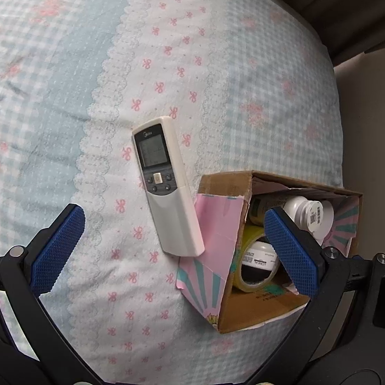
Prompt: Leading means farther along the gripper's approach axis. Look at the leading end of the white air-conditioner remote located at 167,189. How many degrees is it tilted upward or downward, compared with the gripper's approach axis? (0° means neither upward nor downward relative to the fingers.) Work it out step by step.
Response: Ends: upper 151,118; lower 183,259
Axis, lower to upper (right, down, forward): (-0.21, -0.96, -0.18)
Fingers: (-0.08, -0.47, 0.88)
Result: 71° up

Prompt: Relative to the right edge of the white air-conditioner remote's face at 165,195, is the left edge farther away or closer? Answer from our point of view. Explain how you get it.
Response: Normal (right, down, forward): (-0.59, 0.28, -0.76)
Result: Farther away

